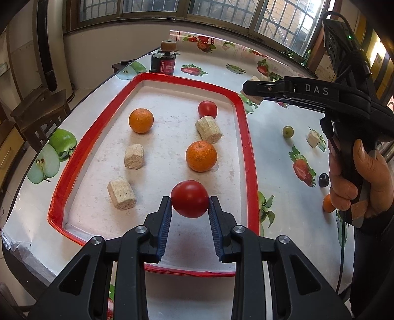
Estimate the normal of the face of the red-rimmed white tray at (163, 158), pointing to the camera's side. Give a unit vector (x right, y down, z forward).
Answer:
(0.22, -0.57, -0.79)
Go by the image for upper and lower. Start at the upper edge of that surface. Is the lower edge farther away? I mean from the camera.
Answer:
No
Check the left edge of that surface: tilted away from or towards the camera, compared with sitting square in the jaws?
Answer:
Towards
